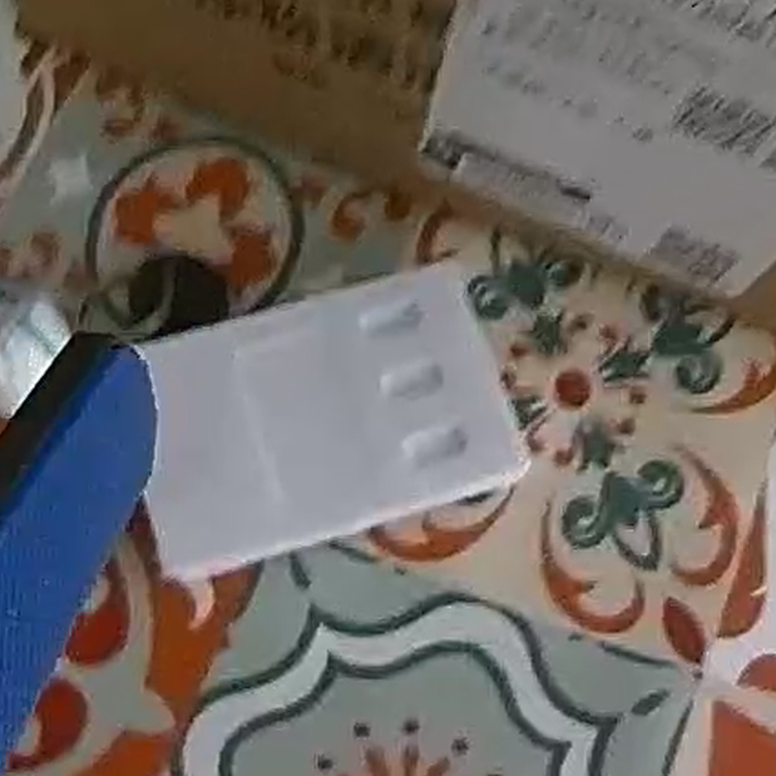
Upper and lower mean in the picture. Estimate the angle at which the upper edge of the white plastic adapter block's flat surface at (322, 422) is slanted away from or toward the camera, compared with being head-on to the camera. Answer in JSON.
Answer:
{"direction": "away", "degrees": 14}
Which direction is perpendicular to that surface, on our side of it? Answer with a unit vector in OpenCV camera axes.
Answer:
(-0.03, -0.28, -0.96)
